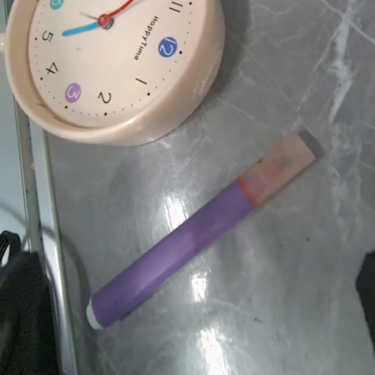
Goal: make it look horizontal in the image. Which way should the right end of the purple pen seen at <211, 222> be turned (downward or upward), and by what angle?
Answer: Turn it 39° downward
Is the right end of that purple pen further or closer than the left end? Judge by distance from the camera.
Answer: Closer
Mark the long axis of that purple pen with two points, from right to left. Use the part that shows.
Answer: <314, 137> and <89, 322>
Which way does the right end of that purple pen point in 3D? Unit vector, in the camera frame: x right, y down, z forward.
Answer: x=0.78, y=-0.58, z=-0.24
